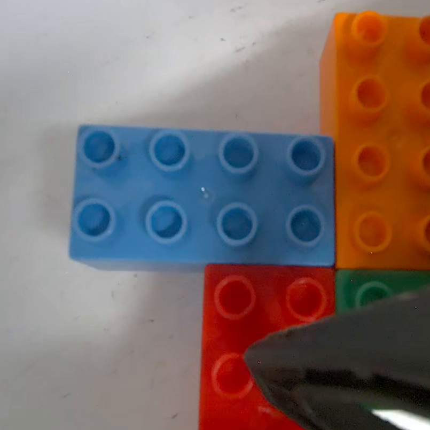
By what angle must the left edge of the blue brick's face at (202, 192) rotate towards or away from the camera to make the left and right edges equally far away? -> Turn it 5° towards the camera
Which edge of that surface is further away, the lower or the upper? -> The upper edge
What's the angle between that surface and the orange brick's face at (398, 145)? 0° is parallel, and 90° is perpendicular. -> 2°
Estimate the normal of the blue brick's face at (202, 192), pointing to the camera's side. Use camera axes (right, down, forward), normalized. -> (-0.06, -0.27, -0.96)
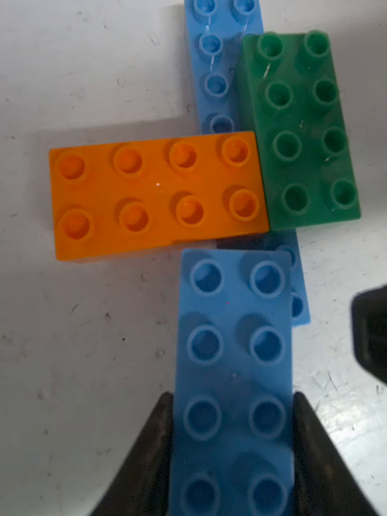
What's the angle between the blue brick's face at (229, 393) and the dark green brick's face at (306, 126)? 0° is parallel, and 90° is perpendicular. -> 6°
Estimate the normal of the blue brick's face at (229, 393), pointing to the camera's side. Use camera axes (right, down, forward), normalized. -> (-0.05, -0.13, -0.99)
